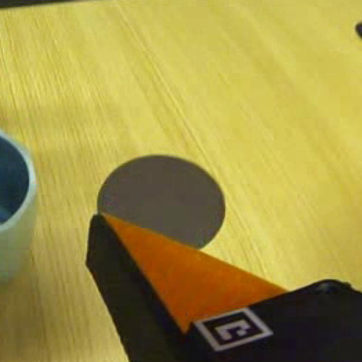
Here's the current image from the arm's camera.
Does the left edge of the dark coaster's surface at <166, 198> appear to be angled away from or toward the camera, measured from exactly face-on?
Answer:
Toward
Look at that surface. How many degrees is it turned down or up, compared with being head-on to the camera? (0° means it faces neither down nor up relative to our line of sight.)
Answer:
Up by 27 degrees
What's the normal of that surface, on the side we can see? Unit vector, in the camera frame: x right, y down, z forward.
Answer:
(0.28, -0.47, -0.83)
